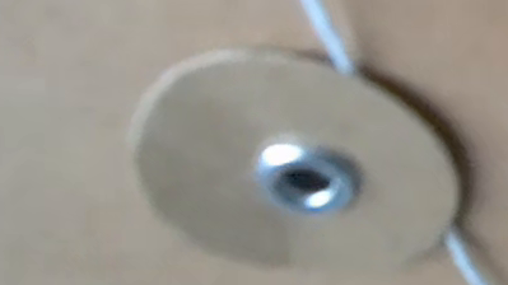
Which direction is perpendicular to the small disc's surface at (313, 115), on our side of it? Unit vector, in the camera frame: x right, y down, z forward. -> x=-0.40, y=0.66, z=-0.63
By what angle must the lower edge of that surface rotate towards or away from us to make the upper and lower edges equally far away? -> turn it 44° towards us
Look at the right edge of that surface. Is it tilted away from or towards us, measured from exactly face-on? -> towards us
